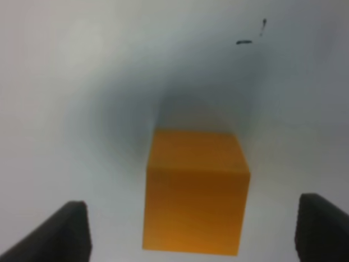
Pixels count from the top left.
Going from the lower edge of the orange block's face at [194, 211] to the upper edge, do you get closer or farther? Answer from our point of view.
closer
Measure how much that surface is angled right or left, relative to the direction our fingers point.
0°
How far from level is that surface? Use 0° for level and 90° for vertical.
2°
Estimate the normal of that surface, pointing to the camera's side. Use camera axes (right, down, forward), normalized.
x=-0.01, y=0.35, z=-0.94
